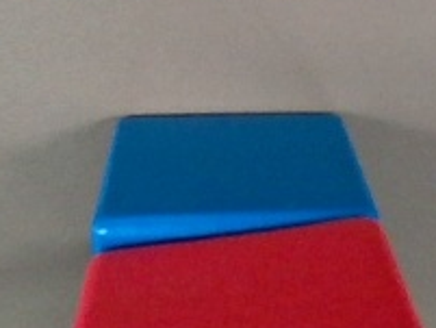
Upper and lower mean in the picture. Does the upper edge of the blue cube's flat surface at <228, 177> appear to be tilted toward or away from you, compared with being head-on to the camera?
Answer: away
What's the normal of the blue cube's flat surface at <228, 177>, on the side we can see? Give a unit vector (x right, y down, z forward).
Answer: (-0.05, -0.86, -0.51)
